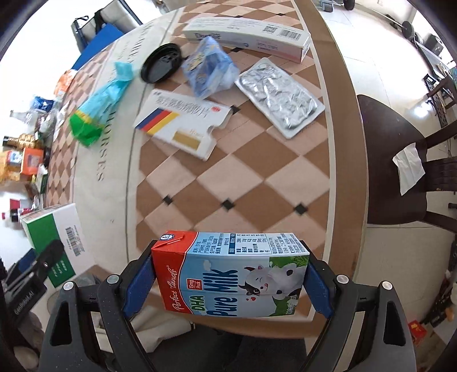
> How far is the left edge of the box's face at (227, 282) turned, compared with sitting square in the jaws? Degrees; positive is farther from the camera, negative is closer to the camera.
4
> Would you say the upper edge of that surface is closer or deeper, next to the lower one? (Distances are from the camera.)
closer
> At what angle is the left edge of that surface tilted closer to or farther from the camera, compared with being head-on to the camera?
4° farther
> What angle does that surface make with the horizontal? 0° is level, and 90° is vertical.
16°
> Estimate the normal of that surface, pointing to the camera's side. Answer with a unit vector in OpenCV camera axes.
x=-0.05, y=0.09, z=-0.99
